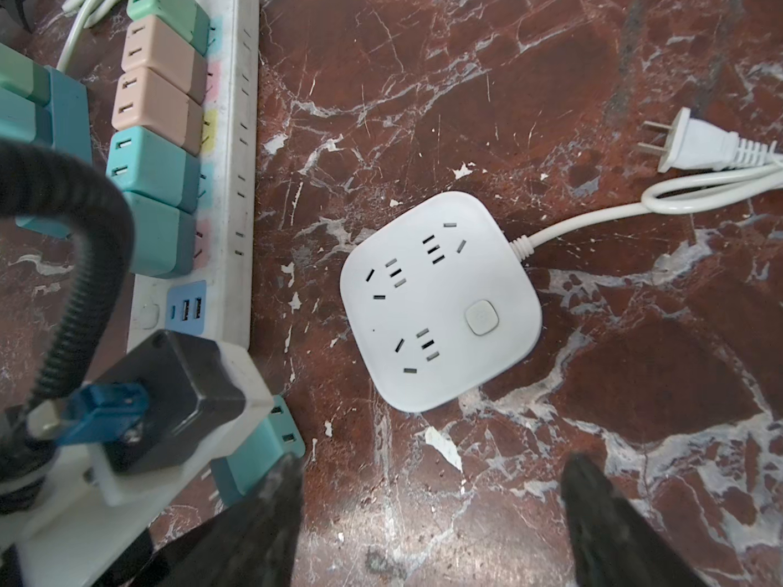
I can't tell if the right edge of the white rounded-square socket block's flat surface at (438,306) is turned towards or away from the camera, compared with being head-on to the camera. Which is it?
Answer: Towards the camera
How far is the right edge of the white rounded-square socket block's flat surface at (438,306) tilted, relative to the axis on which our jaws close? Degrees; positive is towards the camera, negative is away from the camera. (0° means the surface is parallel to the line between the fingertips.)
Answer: 17
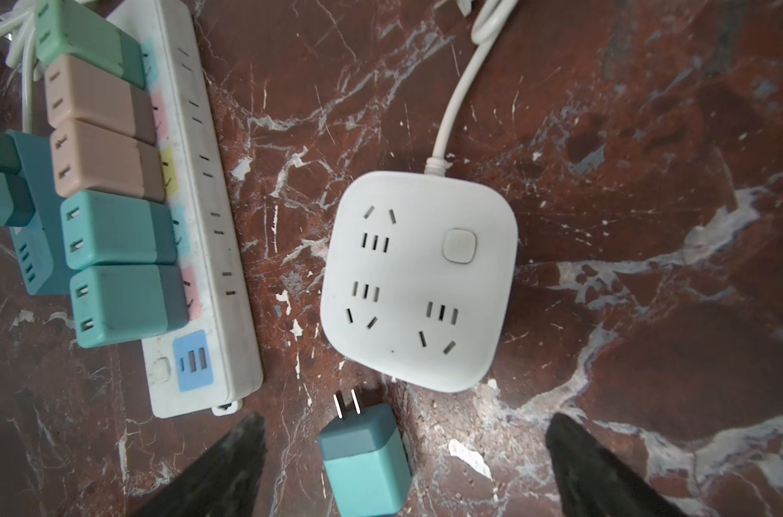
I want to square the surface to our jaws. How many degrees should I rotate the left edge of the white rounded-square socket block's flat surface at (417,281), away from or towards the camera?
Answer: Turn it towards the camera by 20 degrees
